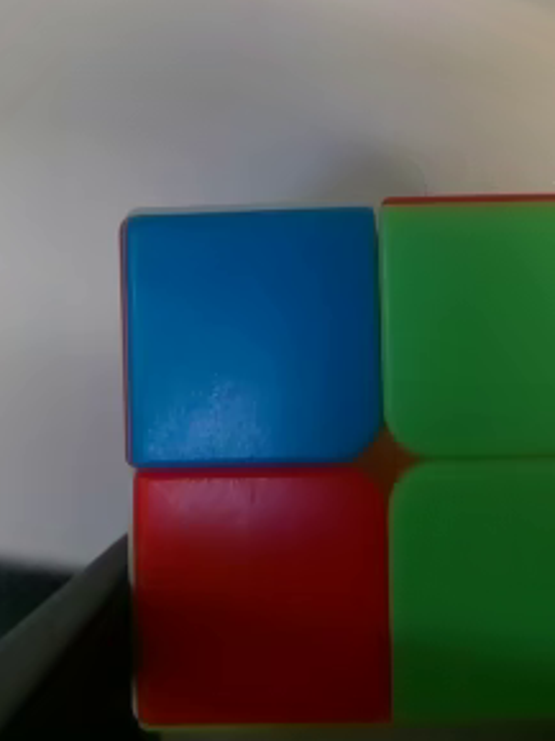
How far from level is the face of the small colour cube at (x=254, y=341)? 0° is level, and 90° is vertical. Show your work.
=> Normal (right, down, forward): (-0.16, 0.01, -0.99)
Up: (0.16, -0.17, -0.97)
Result: 21°.
